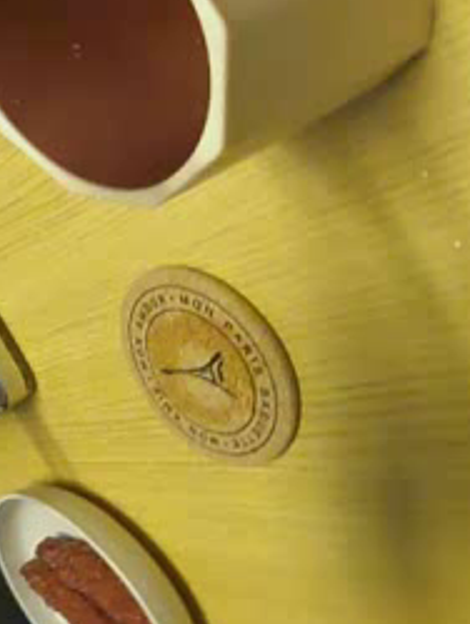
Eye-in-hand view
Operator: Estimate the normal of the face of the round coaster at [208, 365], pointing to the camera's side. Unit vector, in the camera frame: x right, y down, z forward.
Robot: x=-0.62, y=0.38, z=-0.68
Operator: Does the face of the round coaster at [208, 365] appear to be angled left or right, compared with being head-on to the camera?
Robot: left
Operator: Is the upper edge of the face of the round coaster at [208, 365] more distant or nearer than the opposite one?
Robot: nearer
